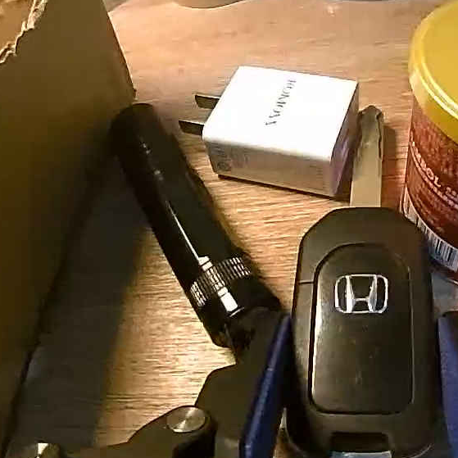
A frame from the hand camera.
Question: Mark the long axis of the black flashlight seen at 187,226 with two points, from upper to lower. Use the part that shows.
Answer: 125,109 and 255,340

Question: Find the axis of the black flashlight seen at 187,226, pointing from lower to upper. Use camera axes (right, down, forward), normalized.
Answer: [-0.45, -0.70, 0.56]

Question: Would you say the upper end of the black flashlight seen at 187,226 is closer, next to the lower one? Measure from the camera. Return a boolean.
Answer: false

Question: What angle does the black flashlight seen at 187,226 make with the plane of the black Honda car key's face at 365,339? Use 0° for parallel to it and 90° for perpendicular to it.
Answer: 1°

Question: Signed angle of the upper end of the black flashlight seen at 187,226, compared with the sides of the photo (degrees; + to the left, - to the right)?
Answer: 29

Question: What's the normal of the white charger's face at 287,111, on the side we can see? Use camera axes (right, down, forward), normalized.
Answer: [-0.23, -0.49, -0.84]

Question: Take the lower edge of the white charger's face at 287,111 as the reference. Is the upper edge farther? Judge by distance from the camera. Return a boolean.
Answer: true

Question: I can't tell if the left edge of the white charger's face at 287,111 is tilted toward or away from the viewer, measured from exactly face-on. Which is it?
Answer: away

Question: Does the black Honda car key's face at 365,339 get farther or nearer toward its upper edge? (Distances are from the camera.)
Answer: farther

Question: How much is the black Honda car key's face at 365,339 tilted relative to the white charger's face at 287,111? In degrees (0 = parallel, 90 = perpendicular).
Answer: 3°

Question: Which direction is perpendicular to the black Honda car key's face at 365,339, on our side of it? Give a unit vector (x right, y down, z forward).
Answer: [-0.26, -0.51, -0.82]

